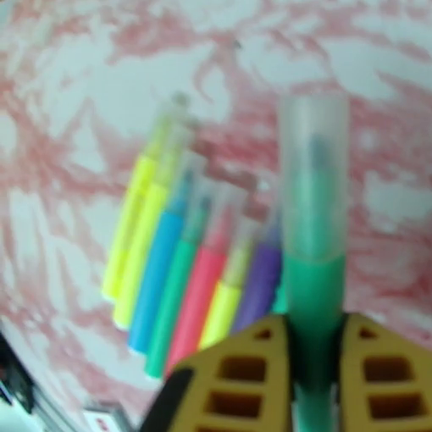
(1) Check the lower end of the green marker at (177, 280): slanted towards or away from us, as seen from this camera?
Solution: Away
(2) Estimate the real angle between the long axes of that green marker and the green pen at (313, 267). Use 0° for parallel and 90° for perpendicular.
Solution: 25 degrees
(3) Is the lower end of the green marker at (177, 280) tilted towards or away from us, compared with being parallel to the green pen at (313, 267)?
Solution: Towards
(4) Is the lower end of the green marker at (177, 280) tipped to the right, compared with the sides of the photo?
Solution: No
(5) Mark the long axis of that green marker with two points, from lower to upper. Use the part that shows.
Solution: (153, 377) and (209, 180)
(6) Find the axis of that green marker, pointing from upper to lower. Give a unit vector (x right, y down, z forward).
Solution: (-0.33, 0.94, 0.11)
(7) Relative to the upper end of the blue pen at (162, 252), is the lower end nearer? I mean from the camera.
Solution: No
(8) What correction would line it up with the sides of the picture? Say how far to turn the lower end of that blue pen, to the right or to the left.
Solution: Turn it right by 17 degrees
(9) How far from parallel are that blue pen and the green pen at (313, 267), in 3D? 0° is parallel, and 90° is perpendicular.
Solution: 26 degrees
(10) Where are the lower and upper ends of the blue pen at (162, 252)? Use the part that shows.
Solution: (136, 351) and (196, 153)
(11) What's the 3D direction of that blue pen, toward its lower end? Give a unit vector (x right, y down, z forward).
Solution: (-0.35, 0.93, 0.10)
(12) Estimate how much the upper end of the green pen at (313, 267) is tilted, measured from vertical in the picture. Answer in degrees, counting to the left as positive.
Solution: 0
